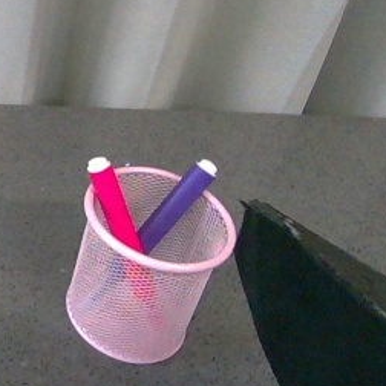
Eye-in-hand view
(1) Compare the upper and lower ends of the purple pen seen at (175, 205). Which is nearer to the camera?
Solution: The upper end
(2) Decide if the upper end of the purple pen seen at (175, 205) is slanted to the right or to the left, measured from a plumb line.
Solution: To the right
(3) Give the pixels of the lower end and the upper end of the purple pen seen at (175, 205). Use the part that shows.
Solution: (139, 247) and (212, 162)
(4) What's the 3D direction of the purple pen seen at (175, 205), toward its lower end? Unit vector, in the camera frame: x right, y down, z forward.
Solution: (-0.51, 0.62, 0.60)
